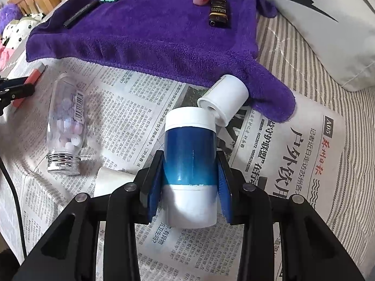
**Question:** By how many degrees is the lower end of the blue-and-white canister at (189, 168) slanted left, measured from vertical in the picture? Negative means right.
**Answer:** 1

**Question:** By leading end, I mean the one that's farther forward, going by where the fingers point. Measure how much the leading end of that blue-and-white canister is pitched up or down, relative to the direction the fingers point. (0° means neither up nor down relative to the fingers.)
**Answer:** Up by 56 deg.

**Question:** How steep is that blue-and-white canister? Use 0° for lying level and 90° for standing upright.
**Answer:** 3 deg.

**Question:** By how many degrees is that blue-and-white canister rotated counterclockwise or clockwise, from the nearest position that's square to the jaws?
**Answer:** Clockwise by 1 deg.

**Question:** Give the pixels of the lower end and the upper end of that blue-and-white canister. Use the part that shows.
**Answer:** (188, 228) and (190, 107)

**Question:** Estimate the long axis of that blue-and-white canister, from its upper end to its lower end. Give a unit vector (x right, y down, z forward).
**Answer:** (-0.02, 0.98, -0.18)

